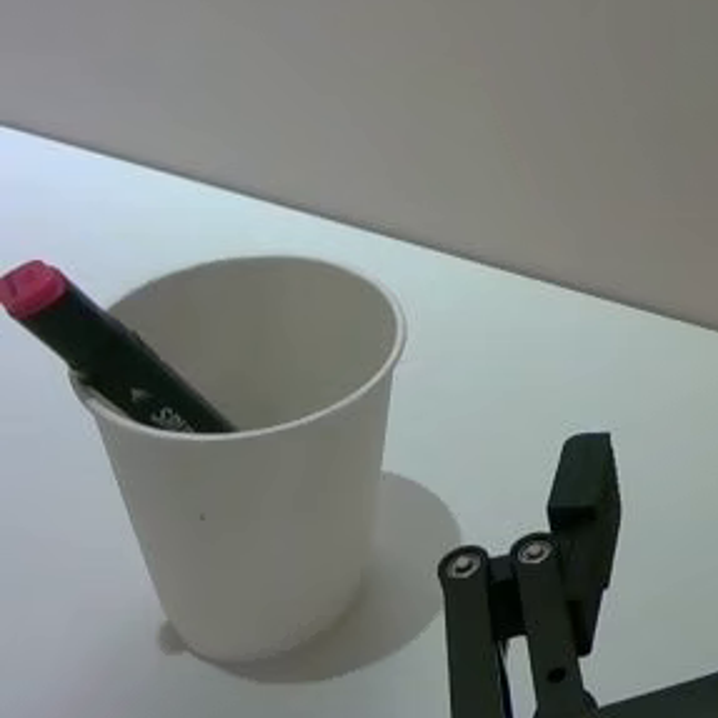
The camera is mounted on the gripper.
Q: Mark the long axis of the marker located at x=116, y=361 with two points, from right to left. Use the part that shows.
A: x=216, y=445 and x=8, y=270
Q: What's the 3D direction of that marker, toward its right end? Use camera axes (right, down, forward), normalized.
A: x=0.48, y=0.58, z=0.66
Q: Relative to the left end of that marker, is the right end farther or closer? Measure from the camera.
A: farther
